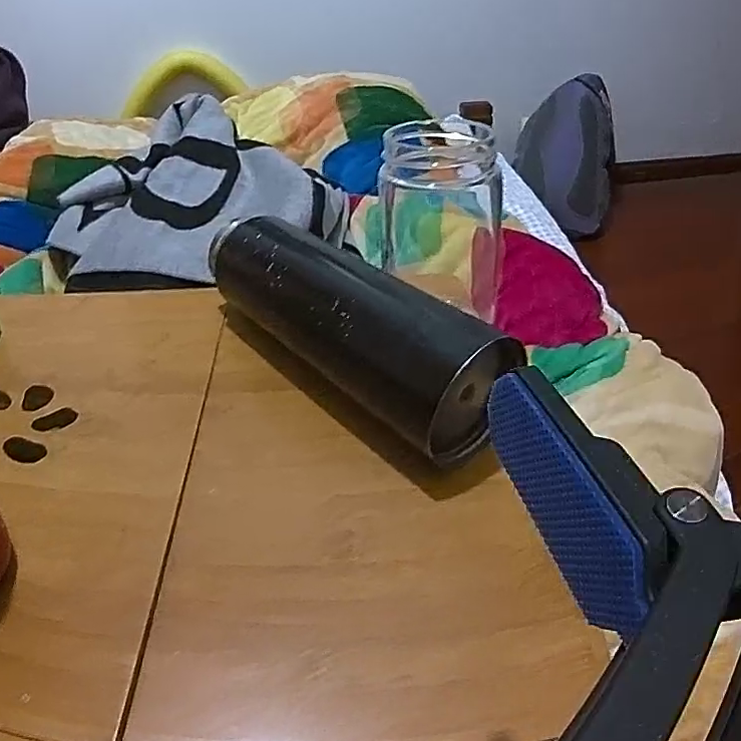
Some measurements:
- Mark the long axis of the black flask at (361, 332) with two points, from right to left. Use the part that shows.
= (503, 425) and (218, 236)
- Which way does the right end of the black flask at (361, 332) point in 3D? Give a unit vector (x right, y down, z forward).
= (0.65, 0.47, -0.60)
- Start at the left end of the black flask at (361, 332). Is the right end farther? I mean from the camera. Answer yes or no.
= No.
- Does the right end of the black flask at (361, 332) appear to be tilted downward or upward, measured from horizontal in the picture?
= Downward.
